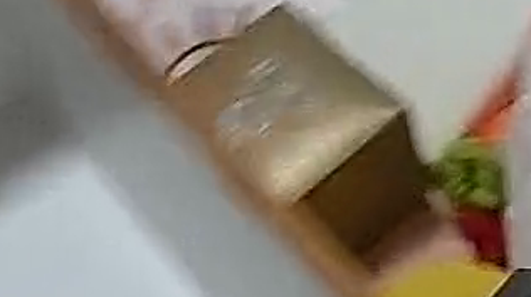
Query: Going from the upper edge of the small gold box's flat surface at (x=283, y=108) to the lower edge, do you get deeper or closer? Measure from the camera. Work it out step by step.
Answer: Normal (right, down, forward): [-0.19, -0.60, -0.78]
Result: Closer
